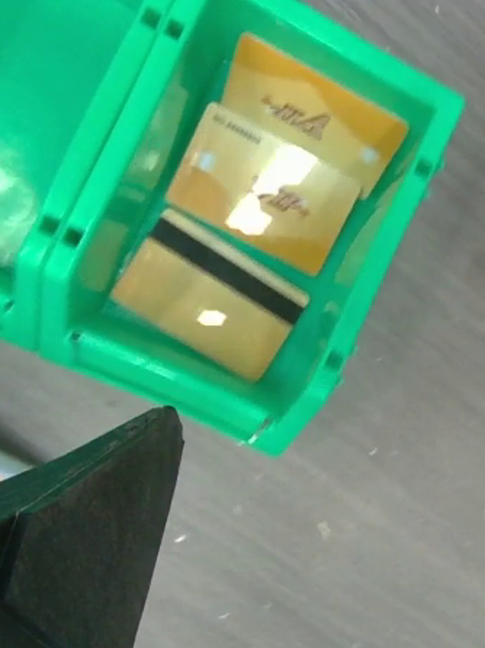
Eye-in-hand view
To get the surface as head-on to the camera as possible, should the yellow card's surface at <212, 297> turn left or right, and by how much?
turn it 3° right
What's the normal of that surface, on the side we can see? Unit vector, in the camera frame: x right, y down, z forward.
x=-0.01, y=0.03, z=-1.00
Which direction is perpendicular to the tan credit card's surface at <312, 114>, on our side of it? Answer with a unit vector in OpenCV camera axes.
x=-0.36, y=0.75, z=-0.55
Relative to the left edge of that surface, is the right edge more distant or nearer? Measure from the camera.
nearer
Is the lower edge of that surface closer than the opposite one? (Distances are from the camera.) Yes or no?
no
